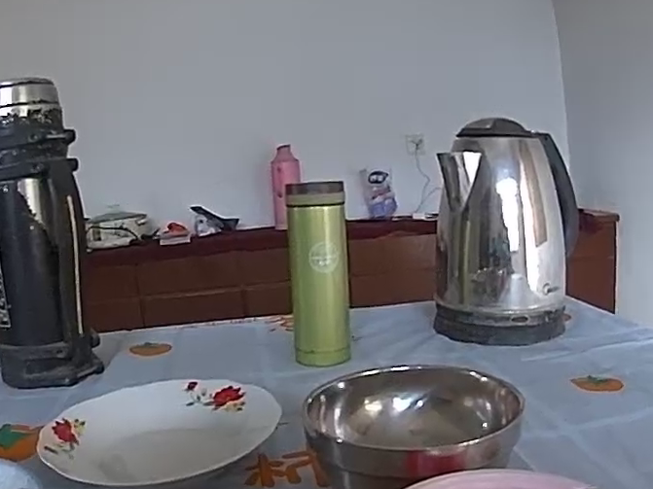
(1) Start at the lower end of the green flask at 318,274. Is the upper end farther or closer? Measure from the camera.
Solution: Closer
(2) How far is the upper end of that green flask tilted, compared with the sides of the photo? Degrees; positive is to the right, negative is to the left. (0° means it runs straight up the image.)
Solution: -4
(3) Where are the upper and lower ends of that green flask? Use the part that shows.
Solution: 311,181 and 324,368
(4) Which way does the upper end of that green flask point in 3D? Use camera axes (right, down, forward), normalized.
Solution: (-0.07, -0.99, -0.10)
